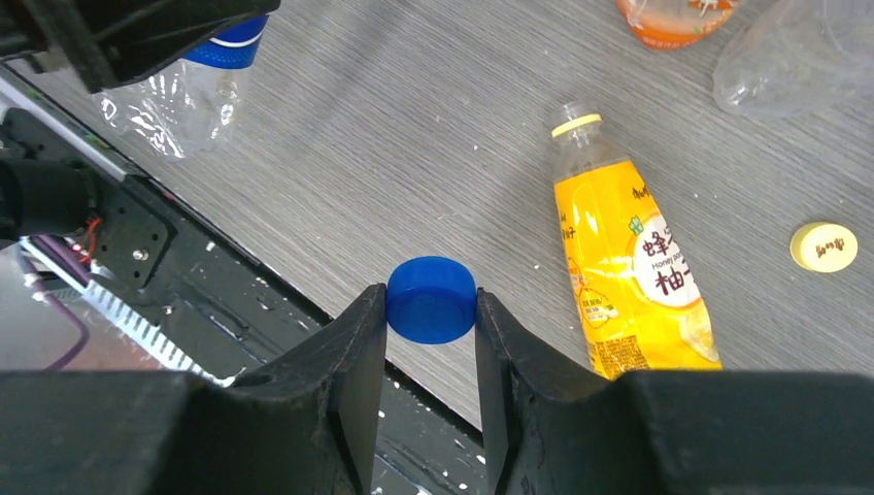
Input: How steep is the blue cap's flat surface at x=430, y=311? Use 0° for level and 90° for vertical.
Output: 28°
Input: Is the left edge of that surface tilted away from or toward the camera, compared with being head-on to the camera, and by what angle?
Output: 0°
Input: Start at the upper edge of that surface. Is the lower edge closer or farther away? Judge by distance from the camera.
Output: Farther away
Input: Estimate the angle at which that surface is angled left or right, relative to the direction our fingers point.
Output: 1° right
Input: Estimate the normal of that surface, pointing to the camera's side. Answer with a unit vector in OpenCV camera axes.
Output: x=0.01, y=0.51, z=-0.86
